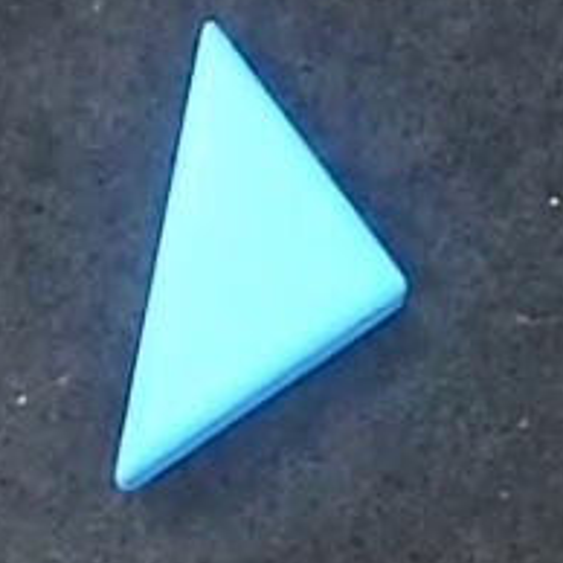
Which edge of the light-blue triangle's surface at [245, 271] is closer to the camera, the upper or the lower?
The lower edge.

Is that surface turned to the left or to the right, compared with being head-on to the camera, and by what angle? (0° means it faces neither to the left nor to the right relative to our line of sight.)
3 deg to the left.

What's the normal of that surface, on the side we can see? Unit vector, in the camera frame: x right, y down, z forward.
(-0.02, -0.23, -0.97)

